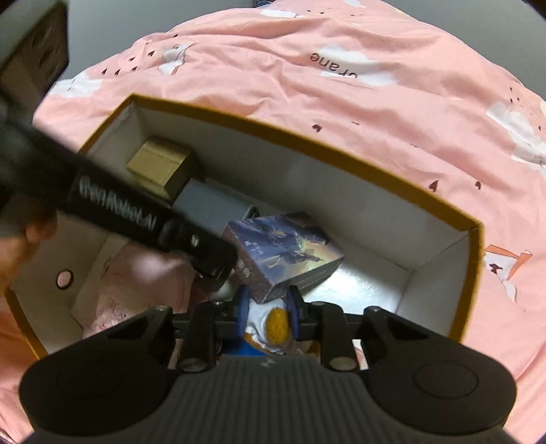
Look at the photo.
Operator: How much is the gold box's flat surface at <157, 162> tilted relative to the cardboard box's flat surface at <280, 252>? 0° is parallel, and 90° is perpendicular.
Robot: 48 degrees
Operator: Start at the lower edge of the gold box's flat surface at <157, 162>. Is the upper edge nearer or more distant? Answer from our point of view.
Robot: More distant
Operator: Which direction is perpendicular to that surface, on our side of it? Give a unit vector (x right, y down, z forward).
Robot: [-0.04, -0.35, -0.93]
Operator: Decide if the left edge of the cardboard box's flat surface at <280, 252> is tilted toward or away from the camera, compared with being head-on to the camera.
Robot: Toward the camera
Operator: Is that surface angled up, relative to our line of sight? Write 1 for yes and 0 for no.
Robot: 1
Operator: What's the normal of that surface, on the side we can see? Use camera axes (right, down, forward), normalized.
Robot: [0.44, -0.79, -0.43]
